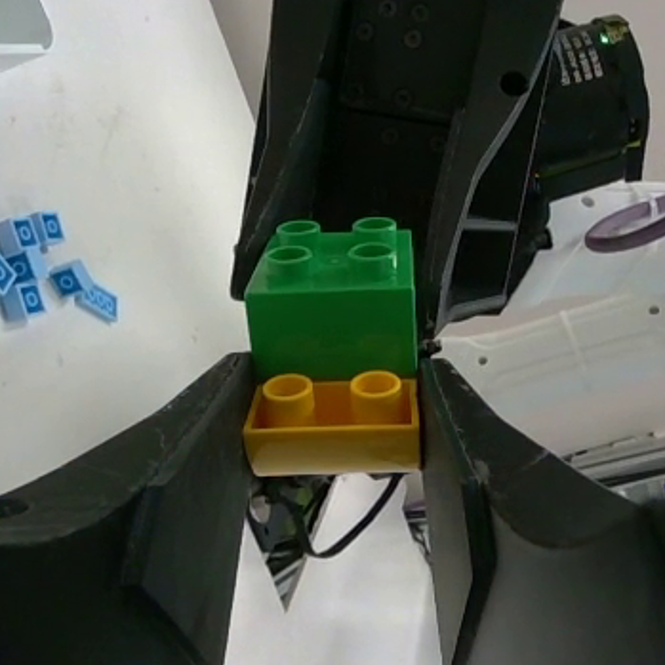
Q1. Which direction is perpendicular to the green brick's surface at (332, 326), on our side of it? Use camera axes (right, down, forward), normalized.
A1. x=-0.04, y=0.36, z=-0.93

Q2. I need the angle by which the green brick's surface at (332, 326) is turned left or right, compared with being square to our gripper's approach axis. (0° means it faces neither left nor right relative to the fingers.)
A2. right by 1°

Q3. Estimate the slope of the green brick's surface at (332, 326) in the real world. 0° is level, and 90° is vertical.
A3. 82°

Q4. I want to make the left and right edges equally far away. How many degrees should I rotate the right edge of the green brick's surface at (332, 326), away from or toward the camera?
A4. turn it away from the camera by 2°

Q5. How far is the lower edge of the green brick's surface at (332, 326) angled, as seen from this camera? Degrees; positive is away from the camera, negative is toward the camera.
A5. 20

